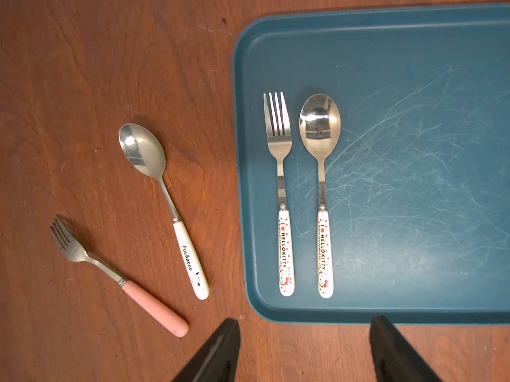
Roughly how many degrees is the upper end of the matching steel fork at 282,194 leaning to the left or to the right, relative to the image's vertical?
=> Left by 3°
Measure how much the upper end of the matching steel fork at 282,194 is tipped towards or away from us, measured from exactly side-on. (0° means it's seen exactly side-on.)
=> Towards by 4°
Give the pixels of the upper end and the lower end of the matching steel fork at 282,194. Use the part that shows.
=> 276,92 and 287,296
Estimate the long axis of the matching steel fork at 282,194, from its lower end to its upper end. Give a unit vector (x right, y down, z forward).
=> x=-0.06, y=-1.00, z=-0.03
